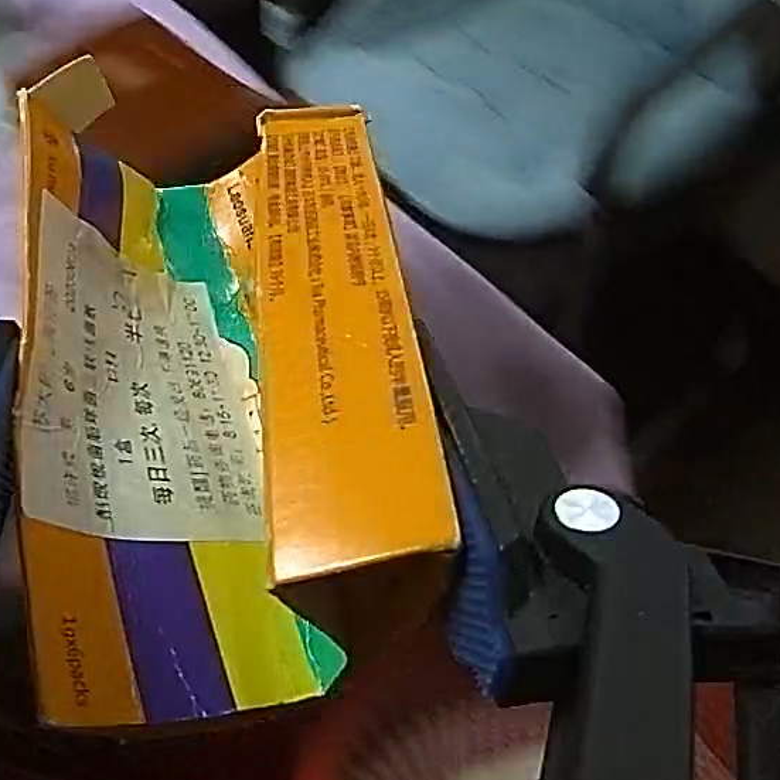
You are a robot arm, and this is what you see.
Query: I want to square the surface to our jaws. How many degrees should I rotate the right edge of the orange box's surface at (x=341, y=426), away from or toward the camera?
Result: Turn it 14 deg away from the camera.
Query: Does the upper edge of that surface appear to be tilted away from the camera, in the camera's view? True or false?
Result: True.
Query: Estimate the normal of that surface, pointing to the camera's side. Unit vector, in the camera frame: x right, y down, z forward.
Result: x=-0.11, y=-0.60, z=-0.79
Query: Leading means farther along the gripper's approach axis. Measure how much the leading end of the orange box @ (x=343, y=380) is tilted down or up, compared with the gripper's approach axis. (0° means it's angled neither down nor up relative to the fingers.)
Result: 20 deg up.
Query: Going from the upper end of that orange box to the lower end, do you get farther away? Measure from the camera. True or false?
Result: False.
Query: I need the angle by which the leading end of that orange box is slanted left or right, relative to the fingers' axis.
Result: 1 deg left.
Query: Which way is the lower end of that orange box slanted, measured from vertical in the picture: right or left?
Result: Right.
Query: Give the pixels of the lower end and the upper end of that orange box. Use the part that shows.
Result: (x=379, y=651) and (x=299, y=106)
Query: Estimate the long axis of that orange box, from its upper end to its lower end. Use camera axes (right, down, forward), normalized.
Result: x=0.16, y=0.79, z=-0.59
